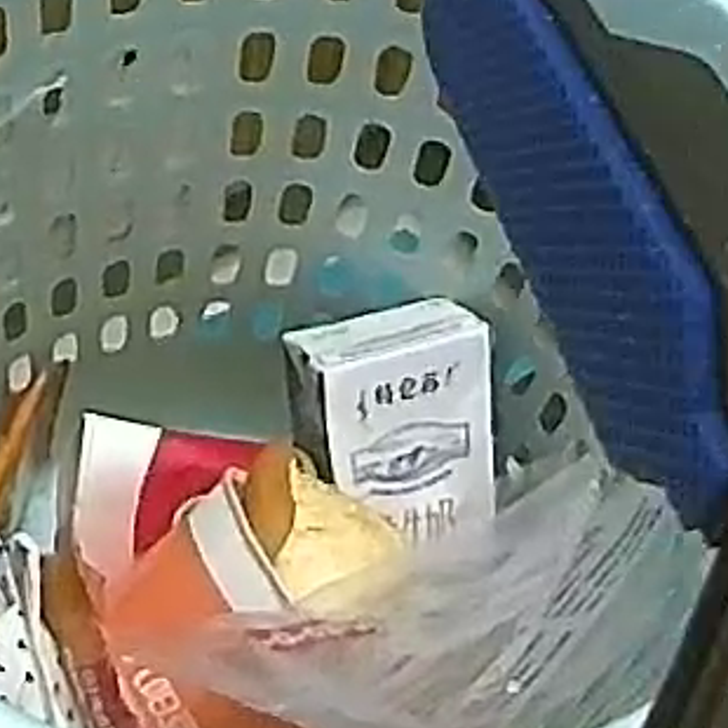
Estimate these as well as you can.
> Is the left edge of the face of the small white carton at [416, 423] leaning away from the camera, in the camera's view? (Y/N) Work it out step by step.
Normal (right, down, forward): [0.36, 0.28, -0.89]
Result: N
